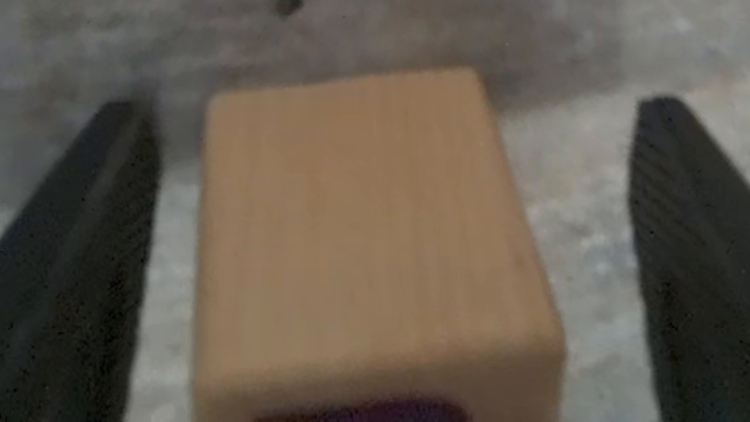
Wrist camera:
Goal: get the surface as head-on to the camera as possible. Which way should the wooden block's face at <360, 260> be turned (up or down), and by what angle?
turn it down by 40°
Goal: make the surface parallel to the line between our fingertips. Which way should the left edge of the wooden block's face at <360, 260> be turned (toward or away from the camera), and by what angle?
turn it toward the camera by 1°
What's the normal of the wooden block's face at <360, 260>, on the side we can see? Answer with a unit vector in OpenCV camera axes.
x=-0.03, y=-0.67, z=-0.74
